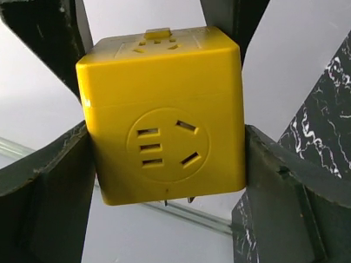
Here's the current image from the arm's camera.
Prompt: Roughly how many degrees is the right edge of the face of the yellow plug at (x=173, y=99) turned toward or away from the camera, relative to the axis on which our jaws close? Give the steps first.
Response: Normal (right, down, forward): (0.02, 0.42, -0.91)
Line between the fingertips: (1.00, 0.01, 0.00)
Result: 2 deg away from the camera

